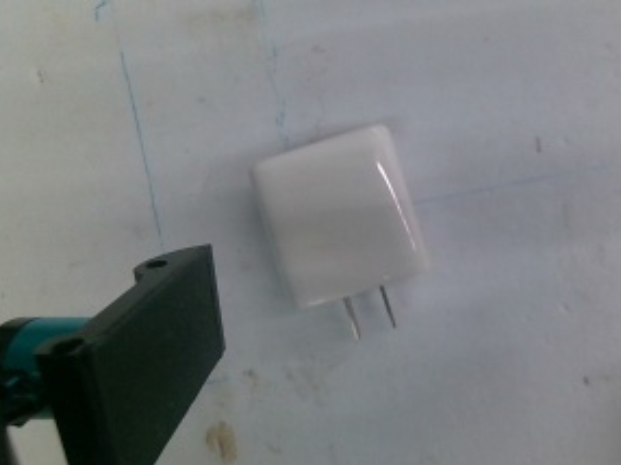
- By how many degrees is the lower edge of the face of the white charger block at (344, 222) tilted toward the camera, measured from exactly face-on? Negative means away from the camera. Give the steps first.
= Normal (right, down, forward): [-0.16, -0.05, -0.99]
Result: 4
